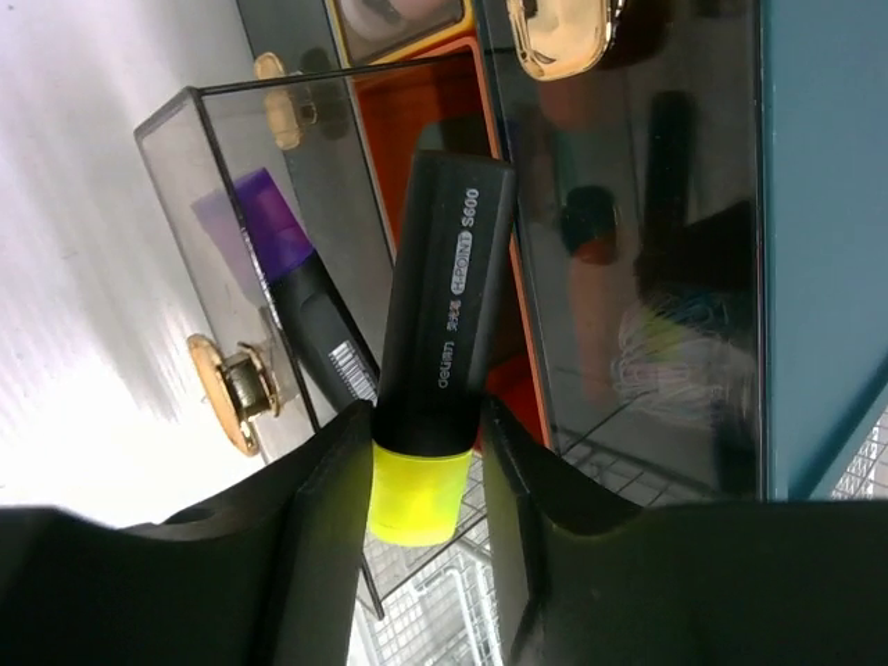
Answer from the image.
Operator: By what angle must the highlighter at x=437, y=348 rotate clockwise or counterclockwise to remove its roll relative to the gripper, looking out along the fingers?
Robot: turn it counterclockwise by 10 deg
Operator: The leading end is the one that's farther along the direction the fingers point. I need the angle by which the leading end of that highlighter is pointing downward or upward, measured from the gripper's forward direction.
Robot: upward by 58 deg
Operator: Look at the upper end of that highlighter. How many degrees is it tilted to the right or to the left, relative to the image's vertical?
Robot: to the right by 8 deg
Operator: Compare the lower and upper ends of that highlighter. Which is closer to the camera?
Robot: the upper end
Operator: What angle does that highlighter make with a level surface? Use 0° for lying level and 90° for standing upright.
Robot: 11 deg
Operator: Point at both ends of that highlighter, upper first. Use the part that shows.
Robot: x=464, y=154 and x=411, y=546
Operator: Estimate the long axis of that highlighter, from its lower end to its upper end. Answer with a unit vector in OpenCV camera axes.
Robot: [0.13, -0.94, -0.31]
